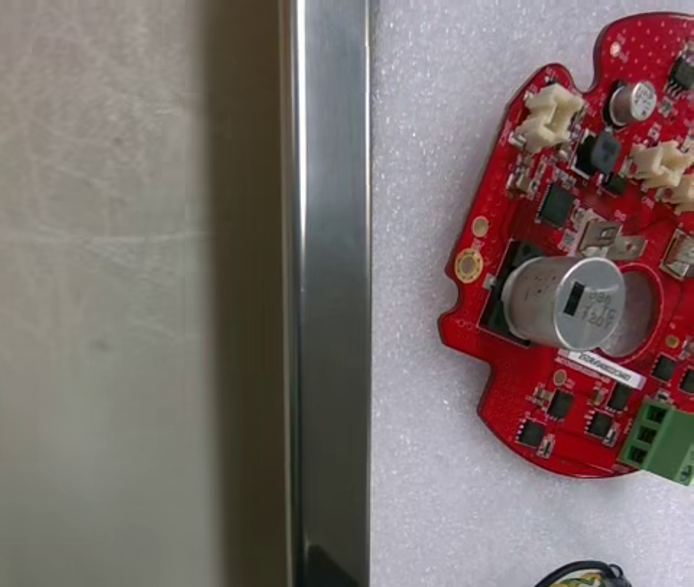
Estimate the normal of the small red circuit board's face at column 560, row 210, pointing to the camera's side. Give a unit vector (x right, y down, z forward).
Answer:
x=0.31, y=-0.04, z=-0.95
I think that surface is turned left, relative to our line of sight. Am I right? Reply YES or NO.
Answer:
NO
